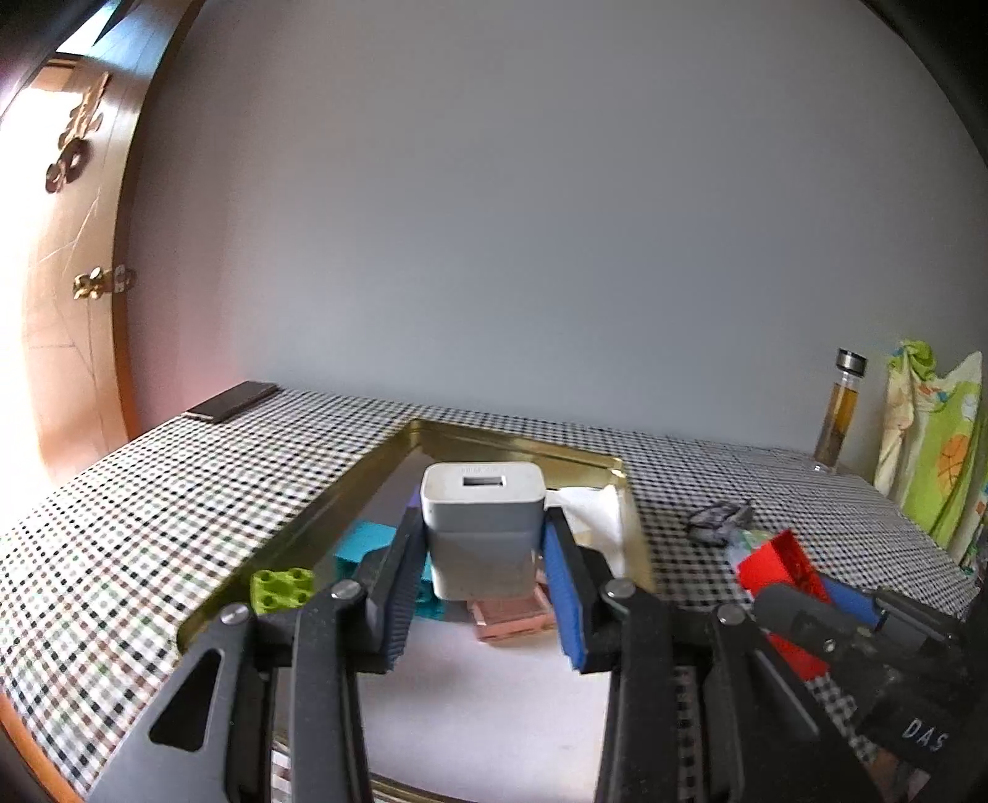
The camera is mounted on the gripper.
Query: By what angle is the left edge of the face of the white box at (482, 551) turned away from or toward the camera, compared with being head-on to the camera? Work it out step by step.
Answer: Normal (right, down, forward): (0.04, 0.42, -0.91)
Result: Toward the camera by 1°.
